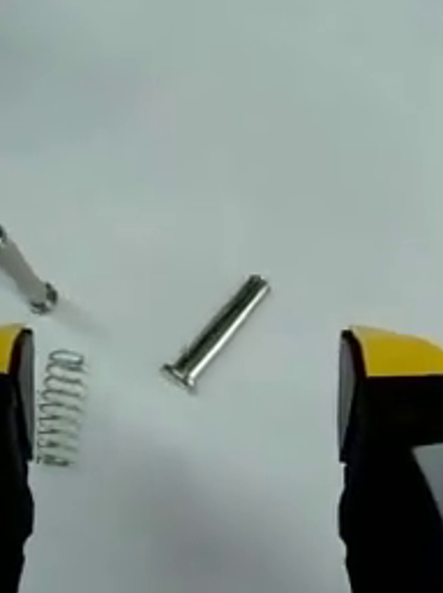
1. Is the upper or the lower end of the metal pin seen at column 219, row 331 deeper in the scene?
upper
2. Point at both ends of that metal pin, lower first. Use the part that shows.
column 174, row 382 and column 263, row 279
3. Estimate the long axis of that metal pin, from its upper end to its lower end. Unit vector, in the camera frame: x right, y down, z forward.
(-0.62, 0.73, -0.27)
